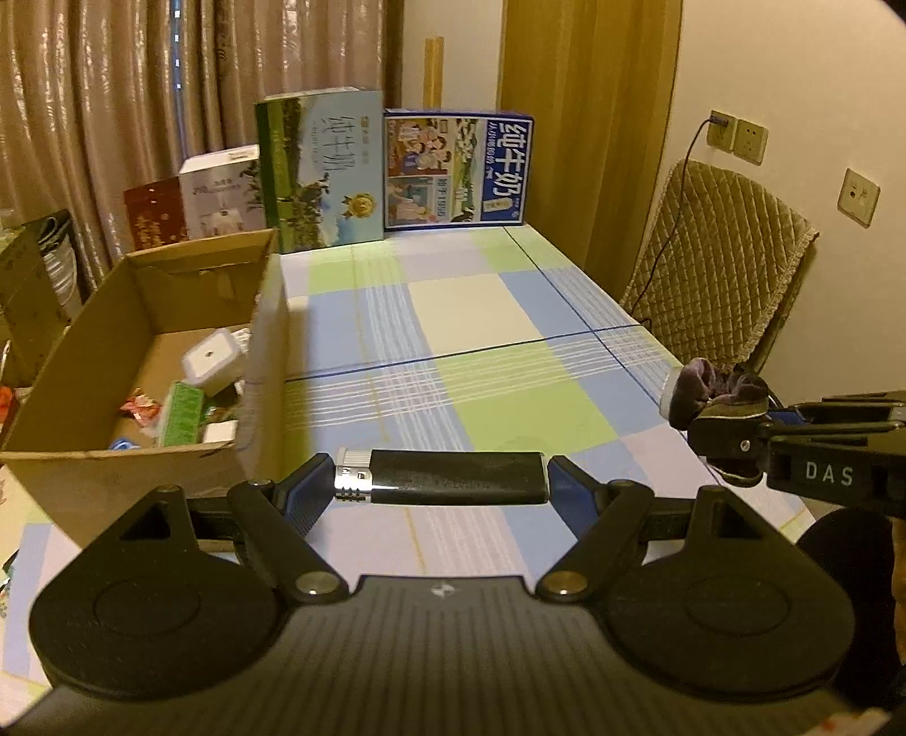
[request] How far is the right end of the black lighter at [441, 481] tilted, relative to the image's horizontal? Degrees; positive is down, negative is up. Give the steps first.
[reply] Ends: right [548, 481]; left [334, 475]
Result: 2
